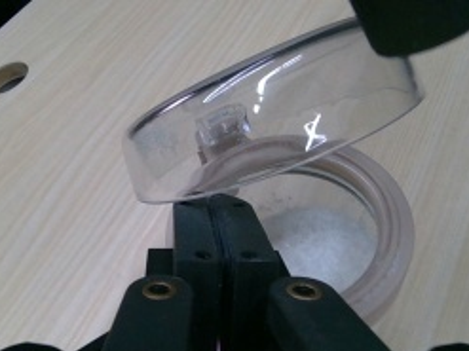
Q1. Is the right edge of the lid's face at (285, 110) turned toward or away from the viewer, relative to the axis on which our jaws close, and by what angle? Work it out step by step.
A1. Normal (right, down, forward): (-0.16, 0.03, -0.99)
Line between the fingertips: (0.99, 0.01, 0.13)
Result: toward by 16°

